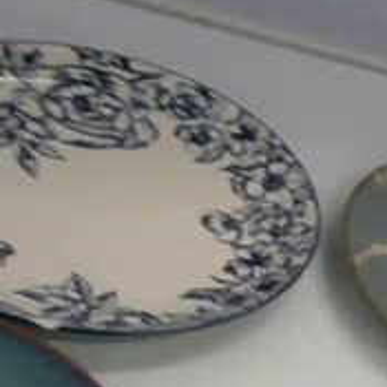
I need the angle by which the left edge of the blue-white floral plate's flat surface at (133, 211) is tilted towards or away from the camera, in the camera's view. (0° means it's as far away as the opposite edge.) towards the camera by 8 deg
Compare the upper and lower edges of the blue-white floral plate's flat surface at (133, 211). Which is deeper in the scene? the upper edge
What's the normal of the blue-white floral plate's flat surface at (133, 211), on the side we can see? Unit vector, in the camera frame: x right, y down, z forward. [0.14, -0.70, -0.70]
